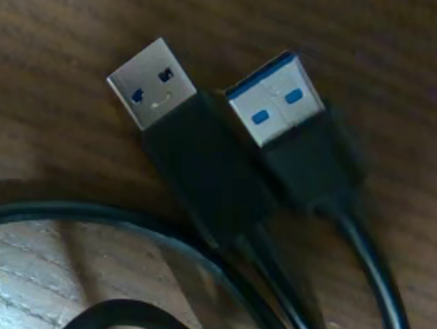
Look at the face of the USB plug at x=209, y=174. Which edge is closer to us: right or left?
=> left
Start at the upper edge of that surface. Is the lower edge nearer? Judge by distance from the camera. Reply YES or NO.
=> NO
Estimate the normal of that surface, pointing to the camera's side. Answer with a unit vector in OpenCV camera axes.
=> [0.30, 0.13, -0.95]
